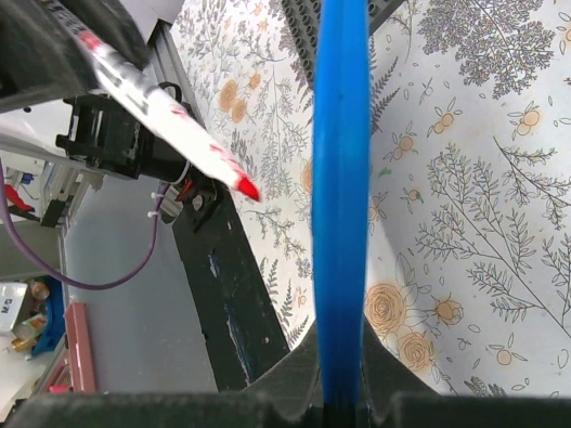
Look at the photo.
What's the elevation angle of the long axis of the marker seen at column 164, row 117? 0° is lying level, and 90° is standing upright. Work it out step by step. Ends: right column 257, row 202; left column 40, row 2
Axis, left to right (right, down, forward): x=0.67, y=0.60, z=-0.44
Up: x=-0.77, y=-0.20, z=-0.61
Result: 21 degrees
